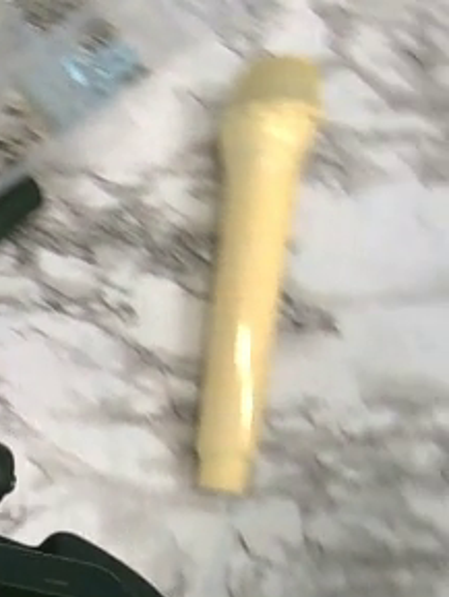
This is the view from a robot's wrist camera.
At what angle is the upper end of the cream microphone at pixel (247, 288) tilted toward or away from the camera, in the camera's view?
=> 12° away from the camera
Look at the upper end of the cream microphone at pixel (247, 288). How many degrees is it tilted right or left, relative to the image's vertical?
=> 7° right
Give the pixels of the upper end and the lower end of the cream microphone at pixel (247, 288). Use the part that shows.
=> (276, 56) and (221, 491)
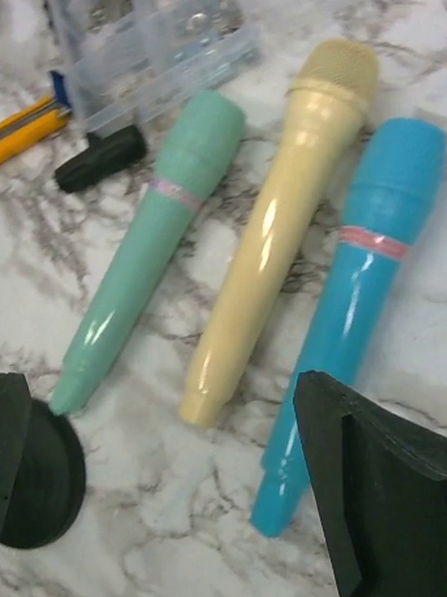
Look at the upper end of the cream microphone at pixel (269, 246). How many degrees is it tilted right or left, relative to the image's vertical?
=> 23° right
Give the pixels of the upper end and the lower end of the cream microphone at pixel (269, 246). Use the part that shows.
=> (355, 42) and (194, 424)
